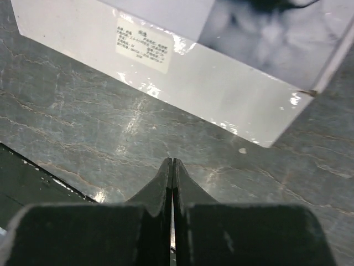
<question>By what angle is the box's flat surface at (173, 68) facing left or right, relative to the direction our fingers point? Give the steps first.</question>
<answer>Normal (right, down, forward): (-0.36, 0.58, -0.73)
Fingers: (-0.01, -0.76, 0.65)
Result: 22° left.</answer>
